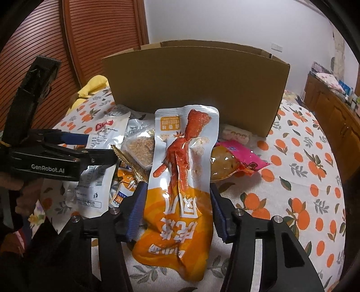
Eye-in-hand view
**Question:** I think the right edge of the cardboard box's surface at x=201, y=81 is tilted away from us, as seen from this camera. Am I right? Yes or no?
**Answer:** No

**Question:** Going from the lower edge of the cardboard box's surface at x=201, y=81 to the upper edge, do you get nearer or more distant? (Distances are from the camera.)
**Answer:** Nearer

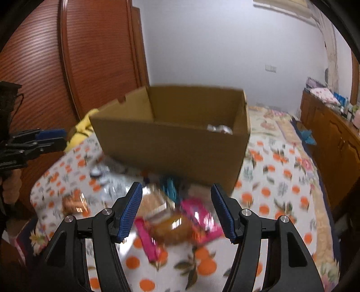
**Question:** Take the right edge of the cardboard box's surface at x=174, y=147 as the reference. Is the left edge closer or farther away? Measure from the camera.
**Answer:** Farther away

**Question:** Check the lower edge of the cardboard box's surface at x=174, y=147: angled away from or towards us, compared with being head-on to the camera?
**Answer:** Away

